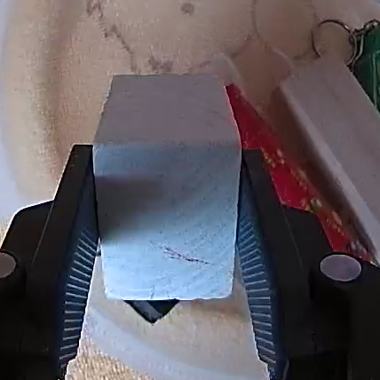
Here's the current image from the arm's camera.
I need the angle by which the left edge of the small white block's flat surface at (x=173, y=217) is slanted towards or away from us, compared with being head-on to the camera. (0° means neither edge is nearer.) Away by 2°
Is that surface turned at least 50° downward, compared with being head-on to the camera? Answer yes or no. No
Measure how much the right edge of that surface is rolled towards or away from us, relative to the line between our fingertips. Towards by 3°
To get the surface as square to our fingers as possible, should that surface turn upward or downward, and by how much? Turn it up by 2°
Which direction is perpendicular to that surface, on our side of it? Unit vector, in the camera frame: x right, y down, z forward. x=0.00, y=0.58, z=-0.82
